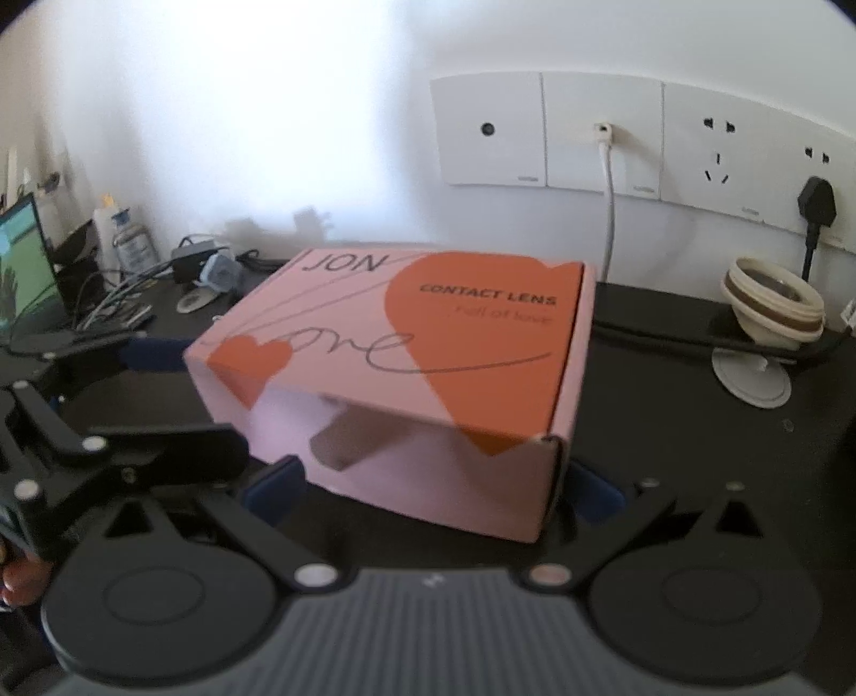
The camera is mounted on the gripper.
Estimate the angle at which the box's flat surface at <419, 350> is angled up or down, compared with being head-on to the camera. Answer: up by 52°
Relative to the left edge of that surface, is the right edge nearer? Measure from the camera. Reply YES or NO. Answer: YES
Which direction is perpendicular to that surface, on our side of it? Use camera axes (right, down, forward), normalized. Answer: [-0.14, -0.78, -0.61]
